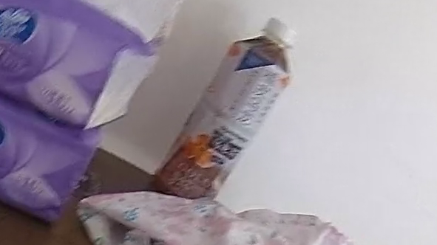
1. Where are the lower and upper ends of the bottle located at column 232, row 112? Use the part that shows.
column 178, row 202 and column 282, row 22
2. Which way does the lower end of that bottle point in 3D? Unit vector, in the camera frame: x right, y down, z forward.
[-0.51, 0.85, 0.11]
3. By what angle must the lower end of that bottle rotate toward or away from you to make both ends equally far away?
Turn it toward me by 5 degrees.
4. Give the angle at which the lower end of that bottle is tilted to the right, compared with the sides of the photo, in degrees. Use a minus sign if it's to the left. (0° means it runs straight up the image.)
-30
